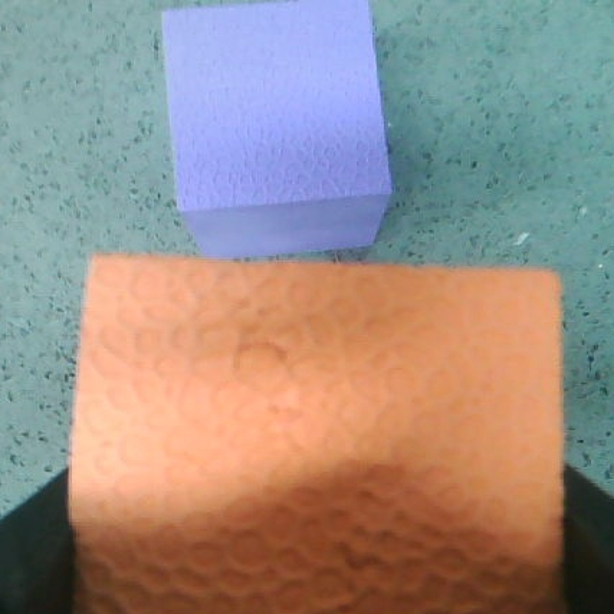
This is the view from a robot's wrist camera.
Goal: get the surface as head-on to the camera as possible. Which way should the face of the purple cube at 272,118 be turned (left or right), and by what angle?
turn it right by 4 degrees
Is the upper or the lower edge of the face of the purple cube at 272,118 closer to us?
lower
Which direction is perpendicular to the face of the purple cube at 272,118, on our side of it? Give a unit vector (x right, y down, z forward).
x=-0.02, y=-0.18, z=-0.98
